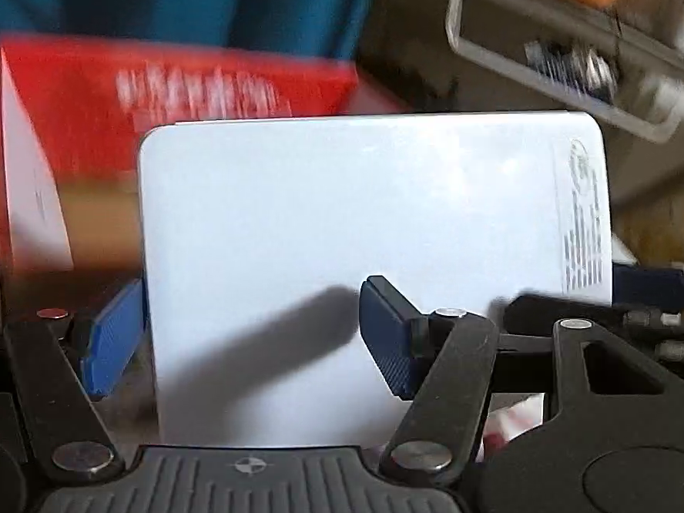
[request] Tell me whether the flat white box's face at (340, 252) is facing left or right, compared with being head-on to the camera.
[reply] Right.
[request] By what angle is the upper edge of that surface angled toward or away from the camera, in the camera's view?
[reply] Toward by 1 degree.
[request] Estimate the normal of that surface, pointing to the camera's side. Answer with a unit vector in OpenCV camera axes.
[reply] (0.38, 0.02, -0.93)
